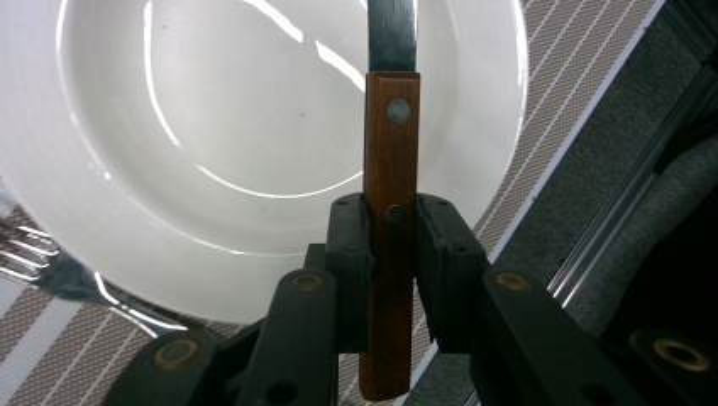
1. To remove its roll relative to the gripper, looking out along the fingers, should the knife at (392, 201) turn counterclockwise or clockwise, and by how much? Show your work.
Ends: upper (393, 0); lower (391, 401)
Axis, lower to upper (right, down, forward): [-0.01, -0.98, -0.21]
Fingers: [-0.01, -0.31, 0.95]
Result: turn it CW by 1°
